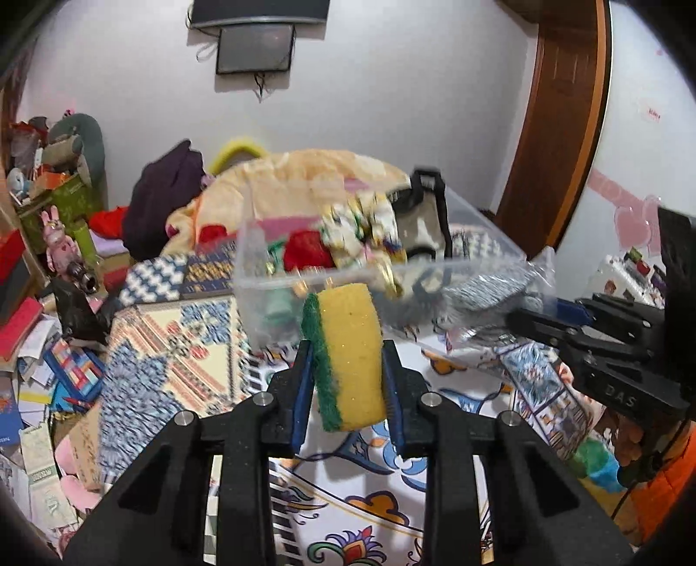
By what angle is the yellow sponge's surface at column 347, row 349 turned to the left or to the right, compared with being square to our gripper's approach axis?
to the right by 11°
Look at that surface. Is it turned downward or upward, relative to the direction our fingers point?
upward
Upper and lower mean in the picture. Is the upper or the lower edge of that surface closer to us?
the lower edge
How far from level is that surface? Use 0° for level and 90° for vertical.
25°
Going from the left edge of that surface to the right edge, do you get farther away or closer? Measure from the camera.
farther away
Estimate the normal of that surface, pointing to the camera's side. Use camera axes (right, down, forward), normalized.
x=0.16, y=-0.40, z=-0.90
